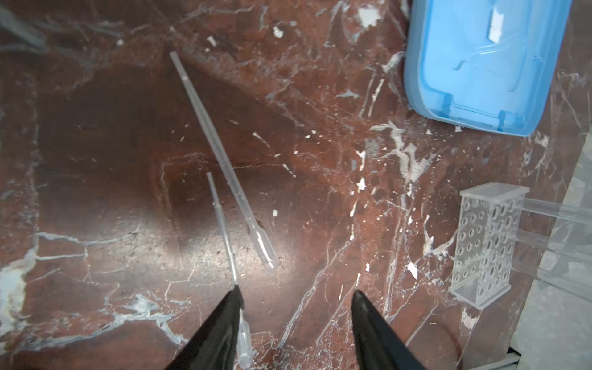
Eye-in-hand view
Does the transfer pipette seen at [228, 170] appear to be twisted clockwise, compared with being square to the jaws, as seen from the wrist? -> no
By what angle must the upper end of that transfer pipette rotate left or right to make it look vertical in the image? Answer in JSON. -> {"turn": "right", "degrees": 25}
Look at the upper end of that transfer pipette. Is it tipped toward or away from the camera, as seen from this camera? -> toward
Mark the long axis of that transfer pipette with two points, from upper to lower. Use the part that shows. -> [173, 51] and [273, 269]
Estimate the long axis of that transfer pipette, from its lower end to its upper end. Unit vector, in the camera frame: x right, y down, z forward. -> [-0.33, -0.88, -0.35]
